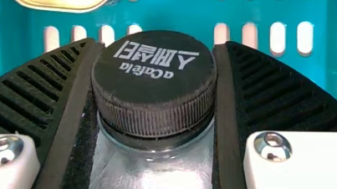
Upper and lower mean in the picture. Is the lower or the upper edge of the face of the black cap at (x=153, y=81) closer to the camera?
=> The lower edge
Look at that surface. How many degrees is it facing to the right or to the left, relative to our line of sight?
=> To the left by 5°
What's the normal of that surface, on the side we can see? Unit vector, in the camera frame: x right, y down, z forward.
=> (-0.03, -0.71, -0.70)
